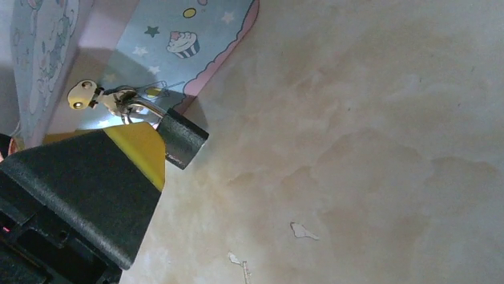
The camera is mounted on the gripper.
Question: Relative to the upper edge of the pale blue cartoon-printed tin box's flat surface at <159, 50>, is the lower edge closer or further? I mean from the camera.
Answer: Further

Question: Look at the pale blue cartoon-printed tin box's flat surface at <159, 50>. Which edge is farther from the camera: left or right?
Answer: Right

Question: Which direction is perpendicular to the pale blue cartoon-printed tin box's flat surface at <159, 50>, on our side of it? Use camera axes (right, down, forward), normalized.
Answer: (0.41, 0.80, -0.44)

